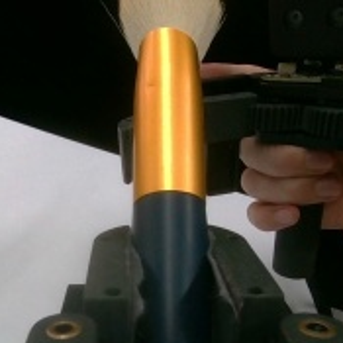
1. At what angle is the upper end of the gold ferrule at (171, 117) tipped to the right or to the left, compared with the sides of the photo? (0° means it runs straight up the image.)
left by 1°
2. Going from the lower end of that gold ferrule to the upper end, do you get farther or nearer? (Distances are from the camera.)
farther
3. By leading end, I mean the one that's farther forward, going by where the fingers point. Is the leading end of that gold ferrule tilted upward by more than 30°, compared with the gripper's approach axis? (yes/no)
yes
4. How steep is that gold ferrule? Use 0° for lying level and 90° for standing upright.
42°
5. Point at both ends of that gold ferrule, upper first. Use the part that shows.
(169, 28) and (172, 198)
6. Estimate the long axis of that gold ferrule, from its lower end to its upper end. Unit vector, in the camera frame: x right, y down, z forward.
[-0.02, -0.89, 0.45]
